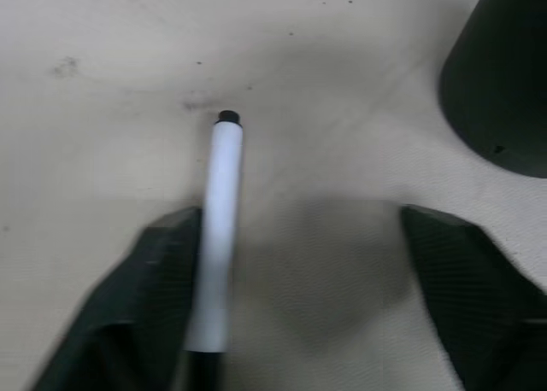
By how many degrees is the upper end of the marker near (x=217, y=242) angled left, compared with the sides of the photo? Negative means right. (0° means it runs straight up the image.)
-6
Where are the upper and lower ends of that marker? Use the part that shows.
(x=231, y=111) and (x=201, y=390)
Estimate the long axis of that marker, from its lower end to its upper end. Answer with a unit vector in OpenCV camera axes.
x=0.06, y=-0.96, z=0.26
